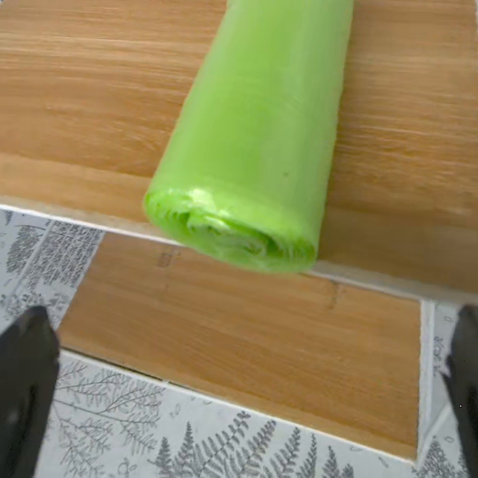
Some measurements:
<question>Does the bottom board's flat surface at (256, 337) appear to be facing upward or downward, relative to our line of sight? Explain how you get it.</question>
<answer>Normal (right, down, forward): (-0.18, -0.44, -0.88)
Result: up</answer>
